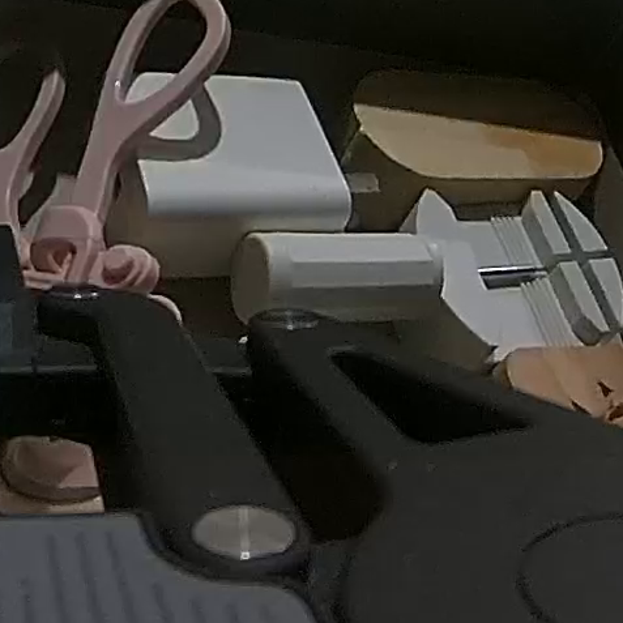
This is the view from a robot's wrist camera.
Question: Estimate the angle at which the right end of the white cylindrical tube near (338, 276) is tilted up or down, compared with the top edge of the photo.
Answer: 2° down

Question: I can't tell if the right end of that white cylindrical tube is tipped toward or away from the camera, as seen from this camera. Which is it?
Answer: away

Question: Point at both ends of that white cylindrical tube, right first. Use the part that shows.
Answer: (445, 279) and (231, 270)

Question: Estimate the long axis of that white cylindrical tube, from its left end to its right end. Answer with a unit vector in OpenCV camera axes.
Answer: (0.86, 0.04, 0.51)

